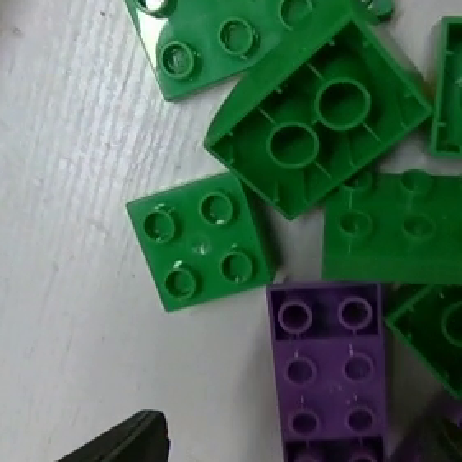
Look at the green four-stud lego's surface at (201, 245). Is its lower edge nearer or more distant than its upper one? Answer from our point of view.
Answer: More distant
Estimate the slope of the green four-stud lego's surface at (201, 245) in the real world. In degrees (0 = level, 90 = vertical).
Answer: 2 deg
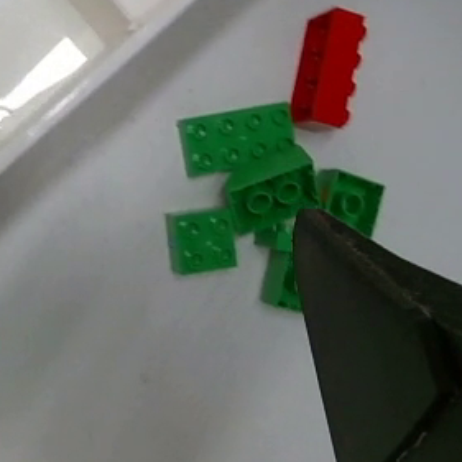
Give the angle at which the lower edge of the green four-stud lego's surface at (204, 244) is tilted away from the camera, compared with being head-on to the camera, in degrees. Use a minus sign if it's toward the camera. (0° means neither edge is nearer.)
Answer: 5
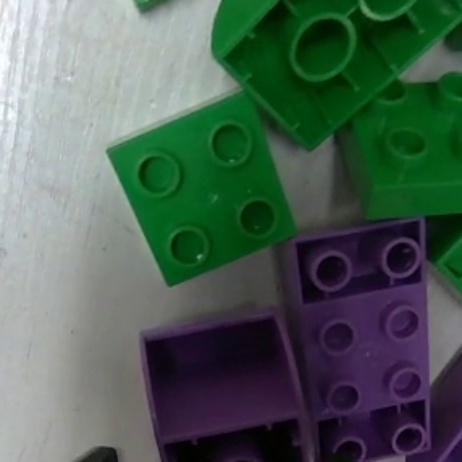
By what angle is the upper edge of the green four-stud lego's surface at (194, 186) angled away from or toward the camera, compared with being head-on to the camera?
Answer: Toward the camera by 7 deg
